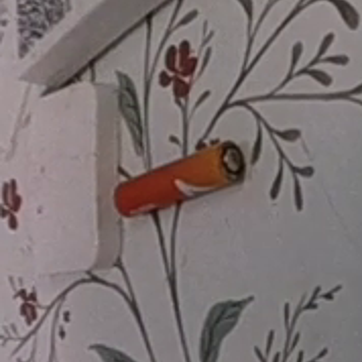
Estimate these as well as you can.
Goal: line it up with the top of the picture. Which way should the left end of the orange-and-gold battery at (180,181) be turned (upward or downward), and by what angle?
turn it up by 21 deg
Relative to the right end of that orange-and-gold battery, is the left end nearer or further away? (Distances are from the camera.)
further away
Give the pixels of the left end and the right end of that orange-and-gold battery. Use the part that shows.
(116,206) and (244,158)
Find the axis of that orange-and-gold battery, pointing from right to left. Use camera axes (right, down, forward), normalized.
(-0.67, 0.23, 0.71)
